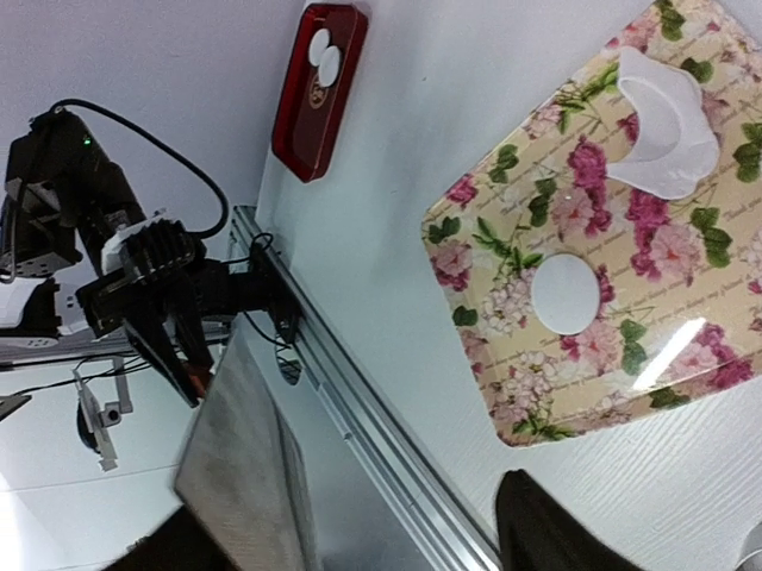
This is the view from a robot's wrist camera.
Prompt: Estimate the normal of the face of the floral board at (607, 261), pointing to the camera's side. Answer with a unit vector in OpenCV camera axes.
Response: (-0.80, 0.08, -0.59)

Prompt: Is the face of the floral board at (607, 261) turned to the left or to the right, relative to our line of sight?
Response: Left.

